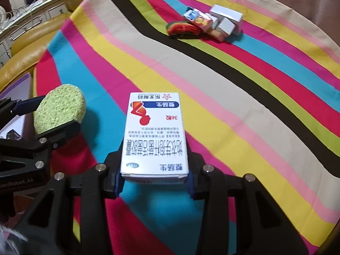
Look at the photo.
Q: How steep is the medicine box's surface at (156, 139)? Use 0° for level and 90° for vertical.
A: 2 deg.
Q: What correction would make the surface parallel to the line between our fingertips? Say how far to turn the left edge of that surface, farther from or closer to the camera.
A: Turn it 1 deg closer to the camera.
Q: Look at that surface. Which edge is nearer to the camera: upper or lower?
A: Lower.
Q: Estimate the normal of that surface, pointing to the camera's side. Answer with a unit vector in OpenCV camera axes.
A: x=0.08, y=-0.49, z=-0.87
